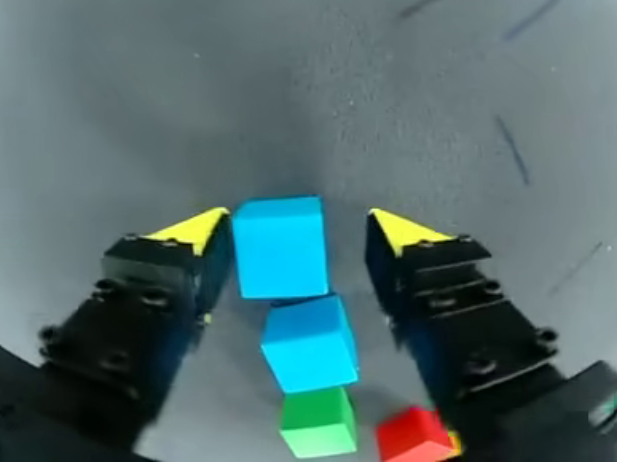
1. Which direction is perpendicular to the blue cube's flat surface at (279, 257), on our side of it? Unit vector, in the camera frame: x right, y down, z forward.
x=-0.01, y=0.30, z=-0.95
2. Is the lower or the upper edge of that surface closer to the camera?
Upper
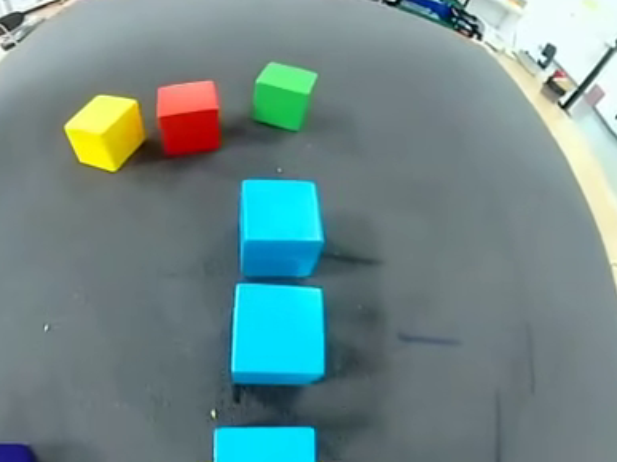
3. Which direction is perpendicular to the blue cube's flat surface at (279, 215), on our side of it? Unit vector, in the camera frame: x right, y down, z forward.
x=0.20, y=-0.55, z=-0.81
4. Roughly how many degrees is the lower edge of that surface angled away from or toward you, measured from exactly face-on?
36 deg toward
